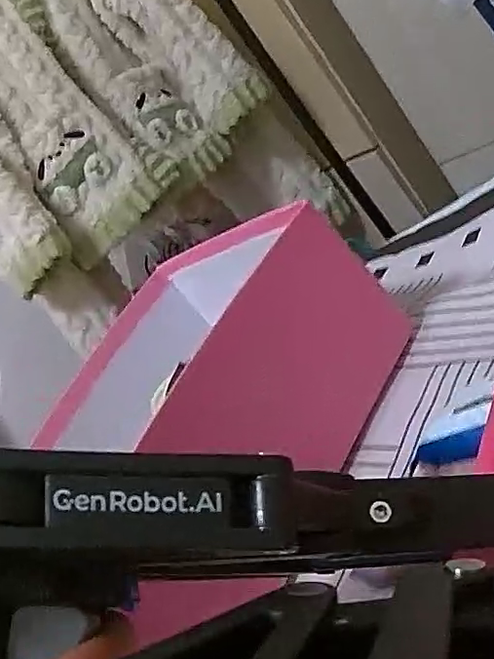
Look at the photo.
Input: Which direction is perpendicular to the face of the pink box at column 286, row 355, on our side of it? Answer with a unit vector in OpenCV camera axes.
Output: [0.55, -0.15, -0.82]
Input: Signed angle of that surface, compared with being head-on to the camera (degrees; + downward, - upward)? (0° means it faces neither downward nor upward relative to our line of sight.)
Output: -9
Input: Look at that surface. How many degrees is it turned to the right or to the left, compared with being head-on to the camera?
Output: Right by 36°
